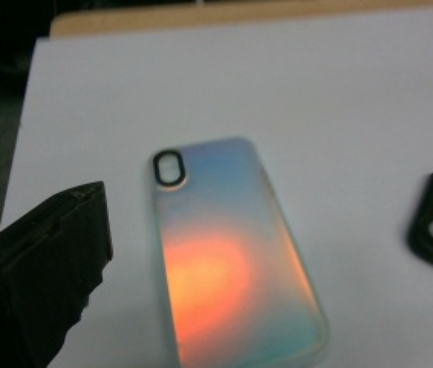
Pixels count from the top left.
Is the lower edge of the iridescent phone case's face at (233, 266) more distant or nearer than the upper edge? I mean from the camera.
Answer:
Nearer.
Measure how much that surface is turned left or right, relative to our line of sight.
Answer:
2 deg right.
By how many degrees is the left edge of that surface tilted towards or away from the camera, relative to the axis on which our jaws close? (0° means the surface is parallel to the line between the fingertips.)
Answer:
3 deg towards.
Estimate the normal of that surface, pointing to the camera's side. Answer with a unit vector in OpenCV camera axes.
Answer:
[-0.01, -0.63, -0.78]
